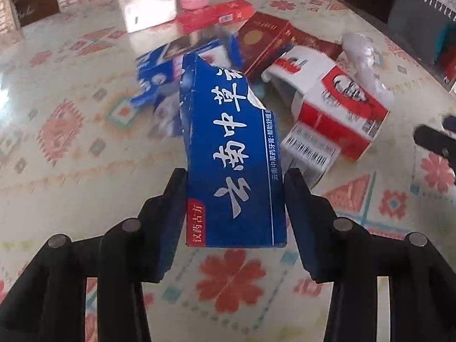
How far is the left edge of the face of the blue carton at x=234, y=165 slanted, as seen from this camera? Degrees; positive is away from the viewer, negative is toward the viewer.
-13

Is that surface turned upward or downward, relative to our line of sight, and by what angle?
Up by 25 degrees

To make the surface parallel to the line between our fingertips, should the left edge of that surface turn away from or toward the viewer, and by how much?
Turn it away from the viewer by 12 degrees

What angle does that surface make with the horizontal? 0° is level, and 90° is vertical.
14 degrees

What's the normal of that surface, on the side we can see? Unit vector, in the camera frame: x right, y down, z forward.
[0.19, -0.39, -0.90]

